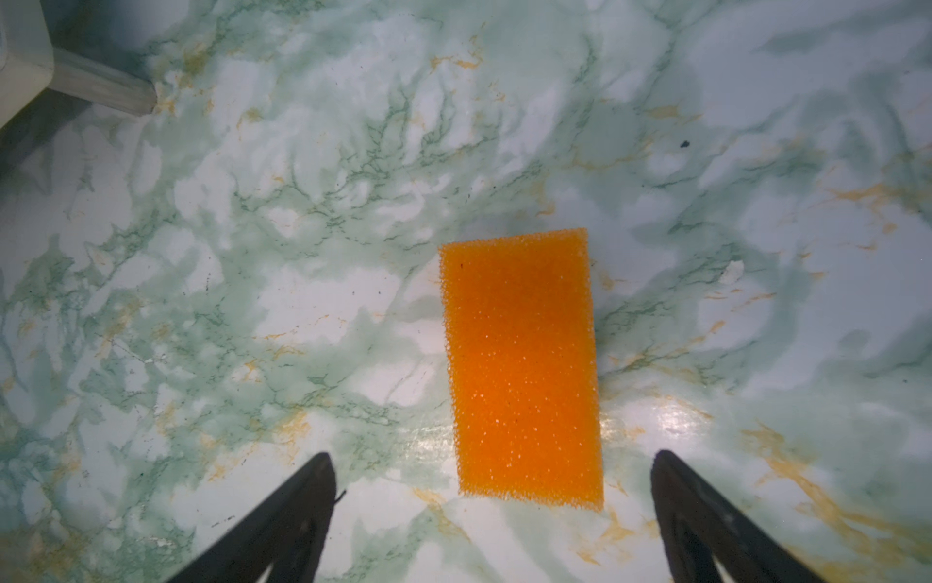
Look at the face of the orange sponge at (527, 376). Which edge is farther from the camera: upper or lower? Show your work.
Normal (right, down, forward): x=-0.39, y=0.09, z=-0.92
Result: the lower edge
